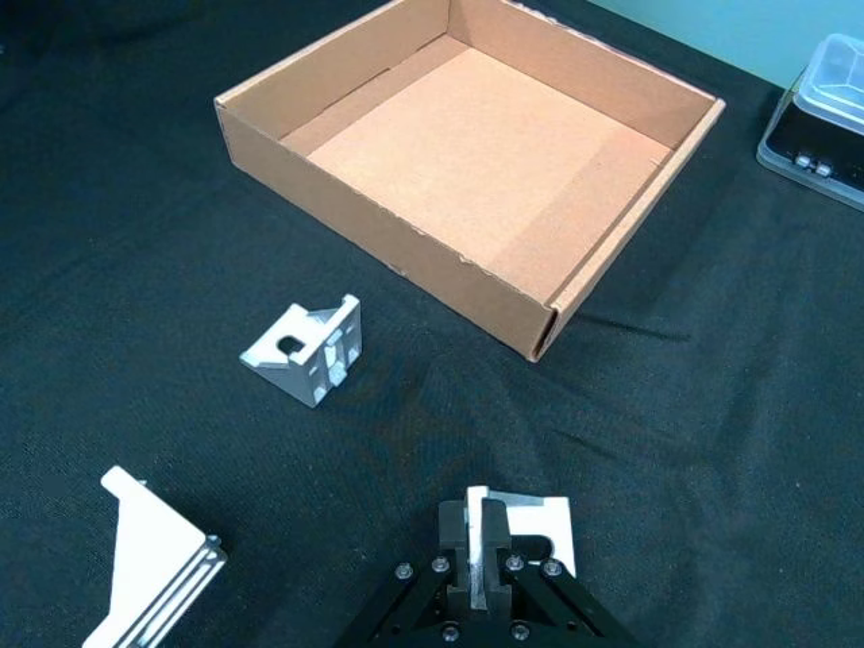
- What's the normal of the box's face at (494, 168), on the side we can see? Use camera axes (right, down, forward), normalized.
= (0.11, -0.54, -0.83)
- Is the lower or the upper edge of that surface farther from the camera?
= Upper.
